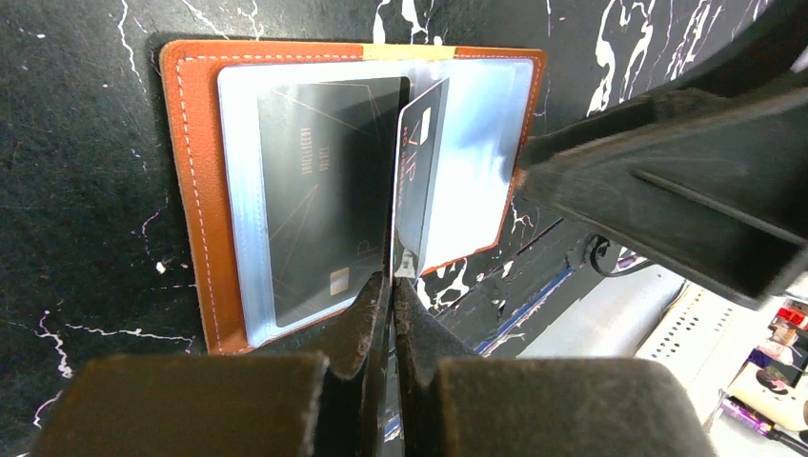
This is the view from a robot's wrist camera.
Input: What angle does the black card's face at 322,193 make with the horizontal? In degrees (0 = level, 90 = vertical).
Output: 1°
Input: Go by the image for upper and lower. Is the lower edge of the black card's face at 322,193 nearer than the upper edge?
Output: Nope
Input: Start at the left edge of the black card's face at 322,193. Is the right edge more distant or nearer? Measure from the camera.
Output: More distant
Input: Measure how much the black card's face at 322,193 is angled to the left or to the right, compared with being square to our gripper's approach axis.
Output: 41° to the right
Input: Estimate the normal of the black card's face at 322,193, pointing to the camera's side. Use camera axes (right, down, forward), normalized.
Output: [0.65, 0.42, -0.63]
